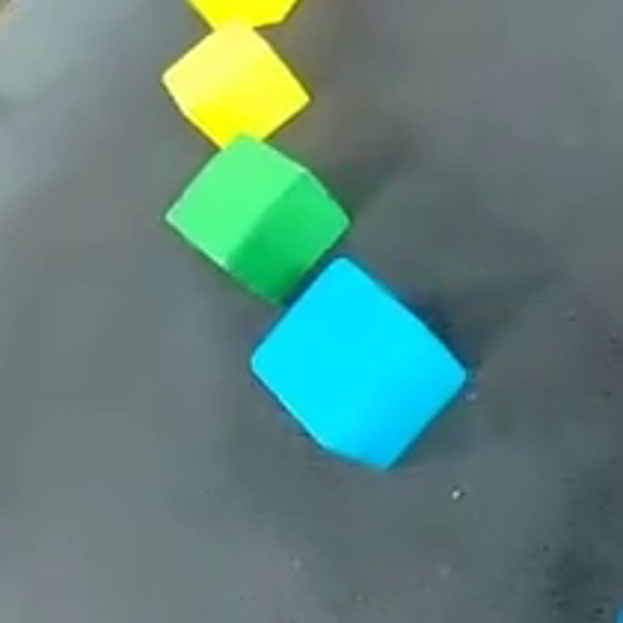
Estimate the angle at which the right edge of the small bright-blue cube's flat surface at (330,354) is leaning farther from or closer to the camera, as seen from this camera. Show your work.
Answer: Normal (right, down, forward): x=-0.46, y=-0.34, z=-0.82
Result: Closer to the camera by 27°.
